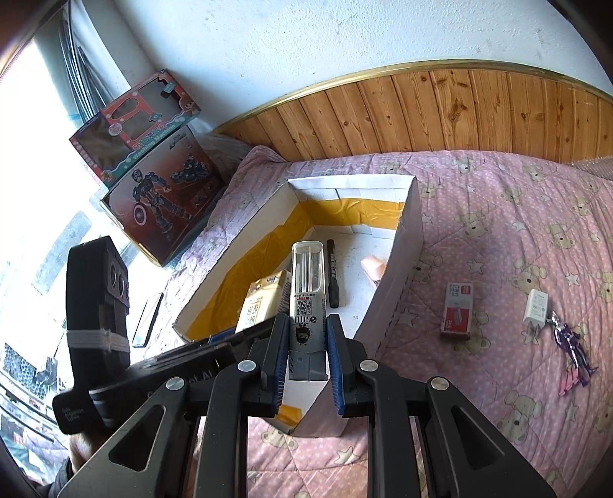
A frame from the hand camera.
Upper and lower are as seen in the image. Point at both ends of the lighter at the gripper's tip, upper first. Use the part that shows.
(310,241) and (304,380)
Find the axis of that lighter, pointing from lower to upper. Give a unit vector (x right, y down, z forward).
(0.04, -0.81, 0.58)
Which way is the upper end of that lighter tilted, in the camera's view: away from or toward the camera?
away
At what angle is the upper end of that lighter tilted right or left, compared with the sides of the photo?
2° right
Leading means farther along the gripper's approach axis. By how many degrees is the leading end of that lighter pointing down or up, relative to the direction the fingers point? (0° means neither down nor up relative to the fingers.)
42° up
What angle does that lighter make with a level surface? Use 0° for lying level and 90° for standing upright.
9°
